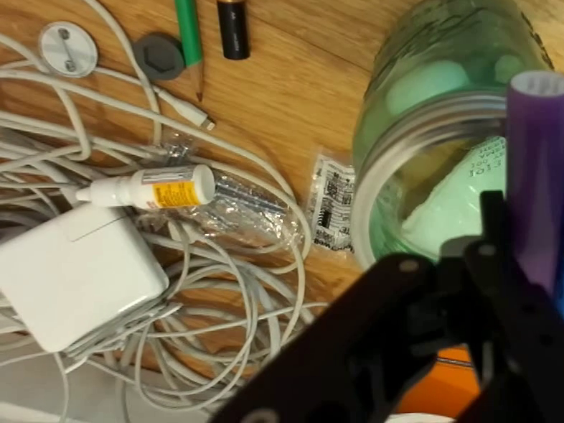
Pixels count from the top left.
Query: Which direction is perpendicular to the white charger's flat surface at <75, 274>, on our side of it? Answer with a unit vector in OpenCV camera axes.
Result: x=-0.03, y=0.03, z=-1.00
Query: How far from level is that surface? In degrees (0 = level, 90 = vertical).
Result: 35 degrees.
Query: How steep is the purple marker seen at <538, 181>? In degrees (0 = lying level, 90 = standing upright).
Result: 2 degrees.
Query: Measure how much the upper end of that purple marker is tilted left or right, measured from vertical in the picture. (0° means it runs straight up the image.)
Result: 2 degrees right.
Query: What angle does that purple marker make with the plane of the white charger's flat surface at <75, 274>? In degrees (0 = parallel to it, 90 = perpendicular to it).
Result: 31 degrees.
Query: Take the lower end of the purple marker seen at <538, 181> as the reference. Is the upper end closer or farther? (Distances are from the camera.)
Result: Closer.
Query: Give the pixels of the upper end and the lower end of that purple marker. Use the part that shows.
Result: <541, 71> and <535, 293>
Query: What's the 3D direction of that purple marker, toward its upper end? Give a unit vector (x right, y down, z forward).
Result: x=-0.23, y=-0.81, z=-0.54
